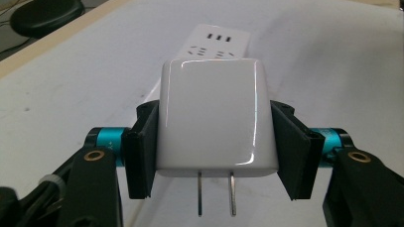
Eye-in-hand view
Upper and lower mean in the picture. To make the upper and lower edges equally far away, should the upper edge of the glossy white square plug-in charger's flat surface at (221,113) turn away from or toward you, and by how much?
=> Turn it toward me by 26°
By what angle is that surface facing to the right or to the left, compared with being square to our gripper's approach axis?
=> Right by 1°
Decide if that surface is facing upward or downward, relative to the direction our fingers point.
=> Up
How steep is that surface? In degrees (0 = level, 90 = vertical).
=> 14°
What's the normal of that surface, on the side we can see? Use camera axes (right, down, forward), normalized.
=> x=0.05, y=-0.43, z=-0.90
